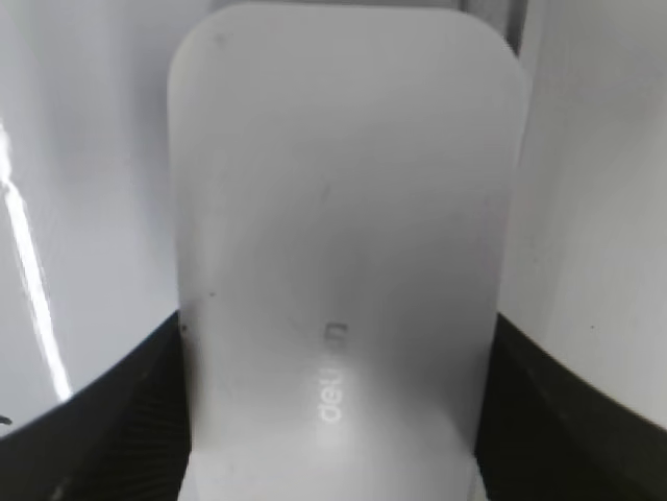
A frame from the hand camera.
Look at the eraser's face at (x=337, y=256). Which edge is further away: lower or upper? the lower edge
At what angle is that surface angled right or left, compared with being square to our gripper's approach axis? 4 deg left
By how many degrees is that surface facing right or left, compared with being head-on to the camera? 2 deg left
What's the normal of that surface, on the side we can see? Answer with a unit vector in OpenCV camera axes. (-0.05, 0.34, -0.94)
